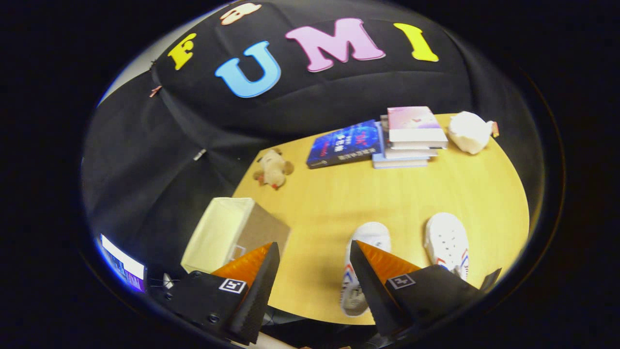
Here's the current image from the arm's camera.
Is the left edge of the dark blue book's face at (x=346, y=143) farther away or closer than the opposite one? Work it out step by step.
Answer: Normal (right, down, forward): x=-0.55, y=-0.63, z=-0.55
Result: Farther away.
